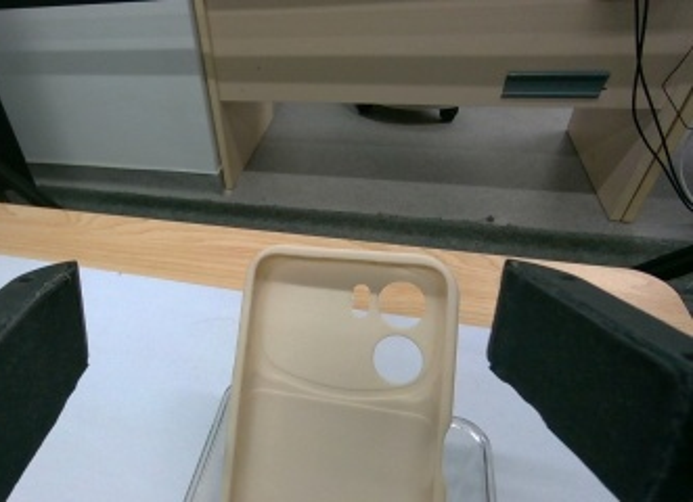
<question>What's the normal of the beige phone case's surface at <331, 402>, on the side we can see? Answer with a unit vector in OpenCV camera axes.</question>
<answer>[0.00, -0.22, -0.98]</answer>
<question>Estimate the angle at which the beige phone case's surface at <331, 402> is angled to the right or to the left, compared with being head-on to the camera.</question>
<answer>left by 2°</answer>
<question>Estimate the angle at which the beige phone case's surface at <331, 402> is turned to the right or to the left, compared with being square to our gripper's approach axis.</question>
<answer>left by 14°</answer>
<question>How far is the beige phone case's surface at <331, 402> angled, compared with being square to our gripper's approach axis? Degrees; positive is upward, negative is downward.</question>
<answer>31</answer>
